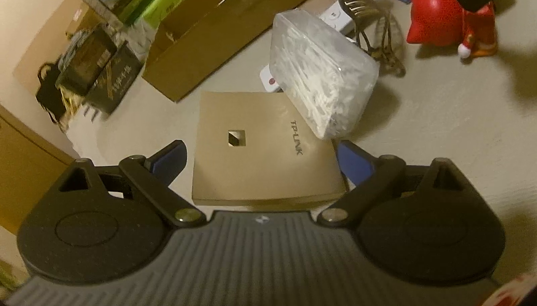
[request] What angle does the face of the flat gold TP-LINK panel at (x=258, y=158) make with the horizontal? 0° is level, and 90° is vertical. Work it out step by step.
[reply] Normal (right, down, forward): (0.08, -0.53, -0.84)
Up: (-0.55, -0.39, -0.73)
Result: 38°
